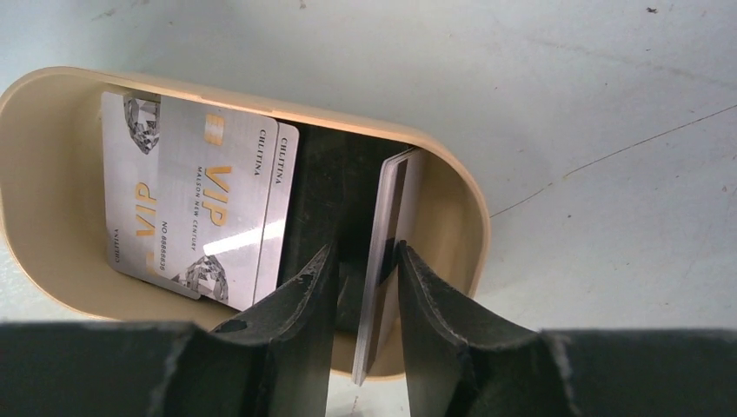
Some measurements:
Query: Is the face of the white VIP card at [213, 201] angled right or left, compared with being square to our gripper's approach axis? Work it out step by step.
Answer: Normal (right, down, forward): (-0.26, 0.27, -0.93)
Fingers: (0.00, -0.78, 0.63)
Result: left
